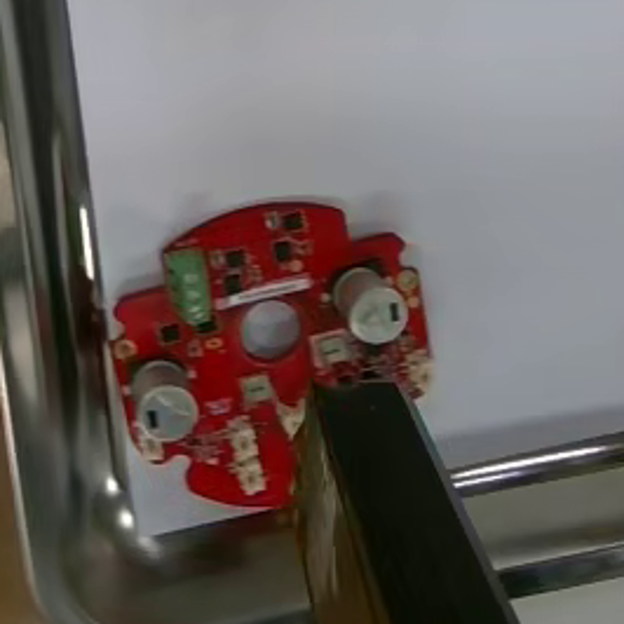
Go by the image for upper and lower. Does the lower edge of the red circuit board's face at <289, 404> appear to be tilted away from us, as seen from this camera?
yes
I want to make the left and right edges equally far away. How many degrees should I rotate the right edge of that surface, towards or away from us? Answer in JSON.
{"turn": "towards", "degrees": 17}
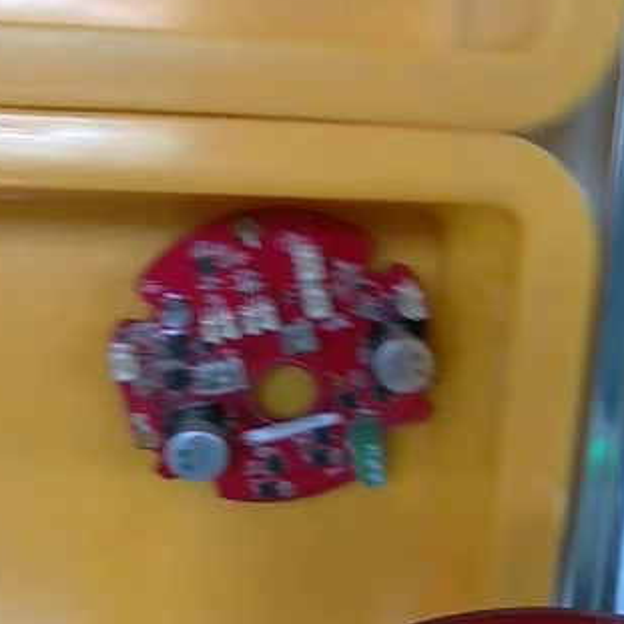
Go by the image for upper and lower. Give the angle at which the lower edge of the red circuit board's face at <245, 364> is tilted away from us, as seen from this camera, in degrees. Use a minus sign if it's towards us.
24
